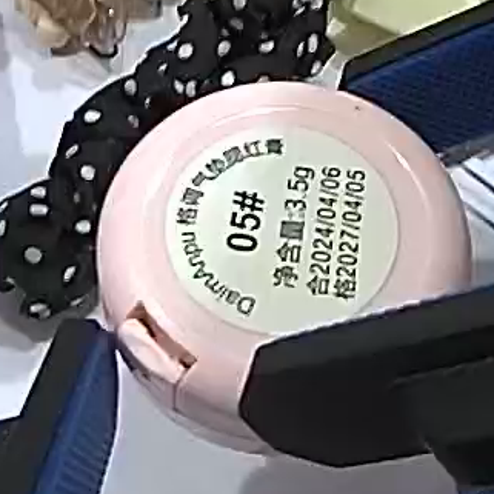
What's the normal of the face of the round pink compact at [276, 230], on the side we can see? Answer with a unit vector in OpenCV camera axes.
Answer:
[0.00, -0.42, -0.91]
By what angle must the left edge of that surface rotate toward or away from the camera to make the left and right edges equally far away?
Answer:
turn it 2 degrees away from the camera
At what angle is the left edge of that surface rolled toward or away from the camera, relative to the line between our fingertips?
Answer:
0 degrees
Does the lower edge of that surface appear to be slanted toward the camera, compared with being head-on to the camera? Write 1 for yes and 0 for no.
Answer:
1
